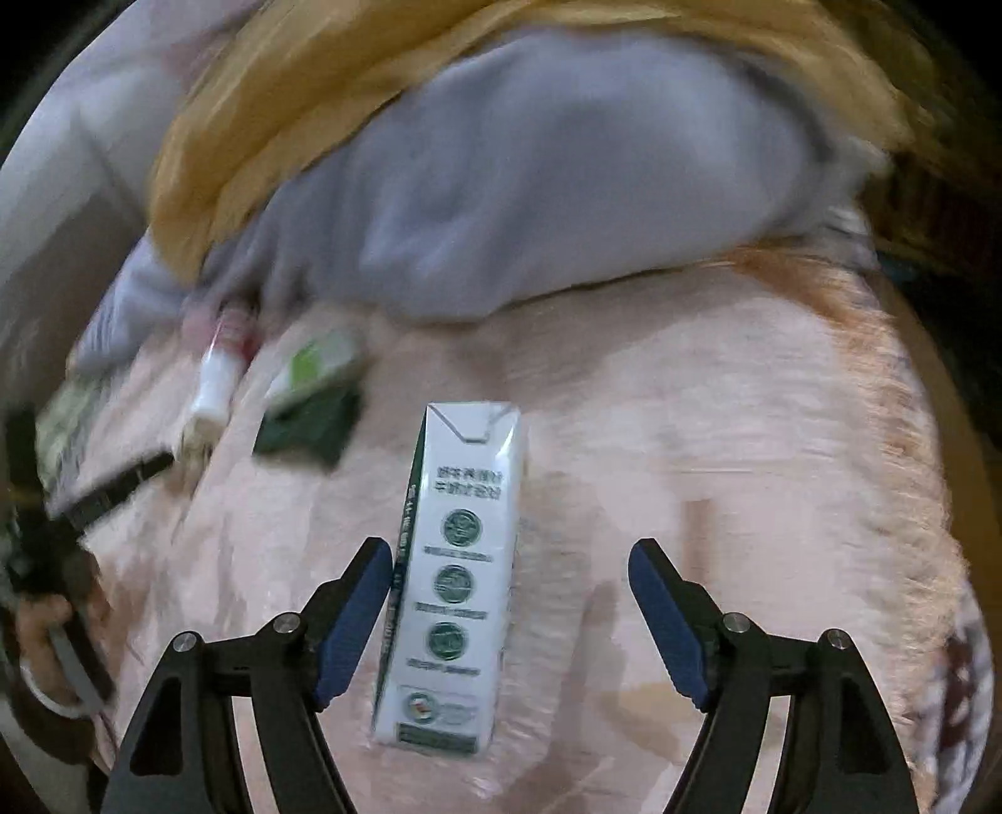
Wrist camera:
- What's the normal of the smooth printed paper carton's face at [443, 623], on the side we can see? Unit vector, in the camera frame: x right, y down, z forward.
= (-0.09, -0.48, -0.87)
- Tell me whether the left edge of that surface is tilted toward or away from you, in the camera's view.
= Away.
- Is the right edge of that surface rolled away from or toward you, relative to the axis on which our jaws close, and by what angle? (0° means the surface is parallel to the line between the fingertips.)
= 5 deg toward.
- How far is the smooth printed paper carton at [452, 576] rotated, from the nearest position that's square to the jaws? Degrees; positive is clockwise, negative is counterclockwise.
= 8
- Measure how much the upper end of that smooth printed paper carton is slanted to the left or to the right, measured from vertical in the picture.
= 7 deg right.
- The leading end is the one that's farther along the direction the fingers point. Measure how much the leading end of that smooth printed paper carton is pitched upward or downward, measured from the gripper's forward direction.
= 53 deg up.
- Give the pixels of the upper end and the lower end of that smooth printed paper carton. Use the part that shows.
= [477, 398] and [432, 751]
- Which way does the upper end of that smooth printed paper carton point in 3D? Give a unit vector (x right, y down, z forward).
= (0.11, -0.88, 0.46)
